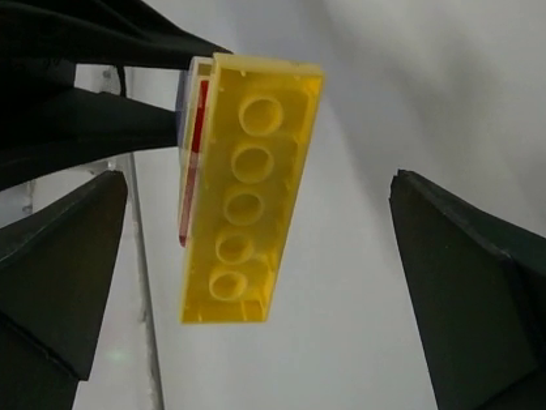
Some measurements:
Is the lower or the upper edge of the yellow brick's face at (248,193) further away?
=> The lower edge
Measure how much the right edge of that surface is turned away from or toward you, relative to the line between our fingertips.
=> Away from me by 8°
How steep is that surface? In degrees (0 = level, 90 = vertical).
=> 72°
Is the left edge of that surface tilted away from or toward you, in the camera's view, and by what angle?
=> Toward me by 8°
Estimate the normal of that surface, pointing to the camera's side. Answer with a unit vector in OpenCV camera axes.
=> [0.15, 0.56, -0.82]
